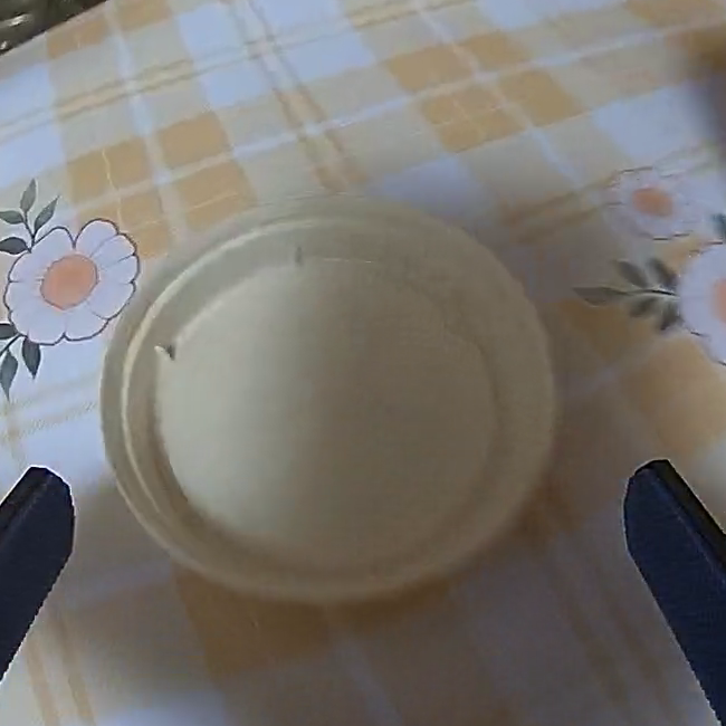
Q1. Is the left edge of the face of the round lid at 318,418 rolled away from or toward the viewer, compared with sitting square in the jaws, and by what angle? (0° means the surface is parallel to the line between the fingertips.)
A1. 4° away

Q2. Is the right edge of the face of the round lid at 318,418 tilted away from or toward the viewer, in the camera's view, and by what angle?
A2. 5° toward

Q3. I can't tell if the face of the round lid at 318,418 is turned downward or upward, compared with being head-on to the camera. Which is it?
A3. up

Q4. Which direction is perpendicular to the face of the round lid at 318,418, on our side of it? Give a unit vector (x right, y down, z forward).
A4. [-0.03, -0.47, -0.88]

